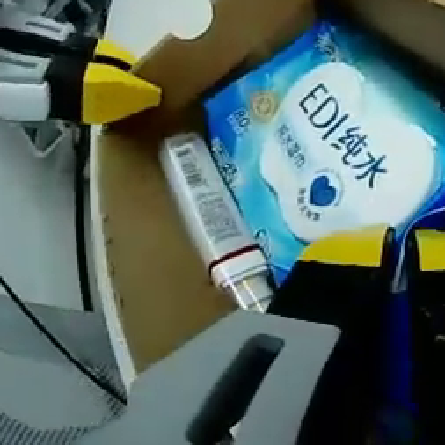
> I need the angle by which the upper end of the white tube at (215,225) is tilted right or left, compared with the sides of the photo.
26 degrees left
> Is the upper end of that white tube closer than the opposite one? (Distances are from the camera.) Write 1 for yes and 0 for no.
0
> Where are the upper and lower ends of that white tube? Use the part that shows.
(177,135) and (263,310)
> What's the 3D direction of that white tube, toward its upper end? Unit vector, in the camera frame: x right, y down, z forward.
[-0.37, -0.79, 0.48]
